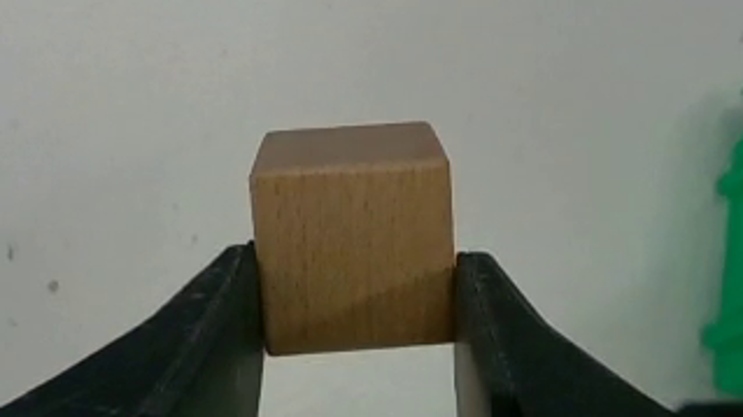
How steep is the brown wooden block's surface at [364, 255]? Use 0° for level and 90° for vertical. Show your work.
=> Normal (right, down, forward): x=0.01, y=0.27, z=-0.96
Up: x=0.16, y=-0.32, z=-0.94
Result: 36°.
